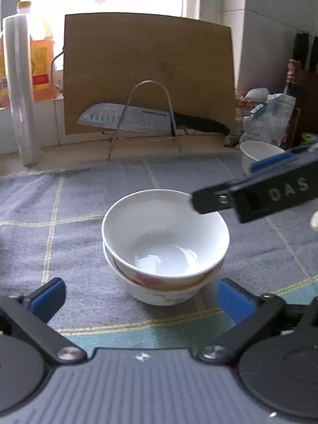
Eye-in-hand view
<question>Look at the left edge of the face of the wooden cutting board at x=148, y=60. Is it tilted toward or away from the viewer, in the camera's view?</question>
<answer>toward the viewer</answer>
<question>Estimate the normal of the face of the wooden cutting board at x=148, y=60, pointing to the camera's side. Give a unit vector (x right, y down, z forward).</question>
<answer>[0.28, 0.31, -0.91]</answer>
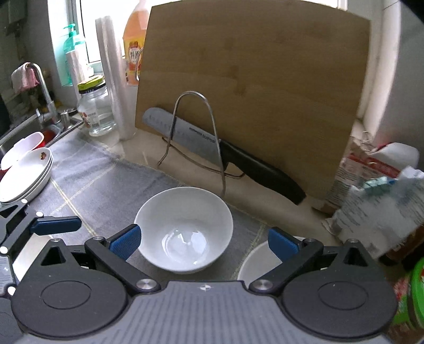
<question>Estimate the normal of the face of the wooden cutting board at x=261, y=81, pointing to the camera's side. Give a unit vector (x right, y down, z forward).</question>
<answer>[-0.50, 0.29, -0.82]</answer>
